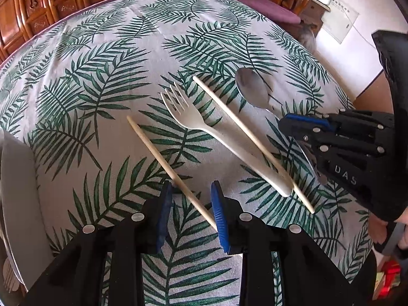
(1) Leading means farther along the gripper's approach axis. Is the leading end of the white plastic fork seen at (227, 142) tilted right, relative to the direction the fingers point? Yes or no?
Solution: No.
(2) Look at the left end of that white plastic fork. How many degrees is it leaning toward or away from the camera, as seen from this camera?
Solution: 7° away from the camera.
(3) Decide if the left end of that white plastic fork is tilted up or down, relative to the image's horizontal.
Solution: Up.
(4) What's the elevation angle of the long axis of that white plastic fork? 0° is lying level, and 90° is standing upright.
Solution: 3°.
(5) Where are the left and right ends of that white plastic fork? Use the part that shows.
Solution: (159, 94) and (291, 193)
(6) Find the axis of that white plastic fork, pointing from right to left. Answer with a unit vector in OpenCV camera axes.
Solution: [-0.78, -0.60, 0.16]
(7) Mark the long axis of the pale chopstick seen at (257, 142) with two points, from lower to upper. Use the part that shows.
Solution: (313, 213) and (192, 77)
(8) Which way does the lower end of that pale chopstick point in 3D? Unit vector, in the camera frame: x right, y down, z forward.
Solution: [0.63, 0.75, -0.20]
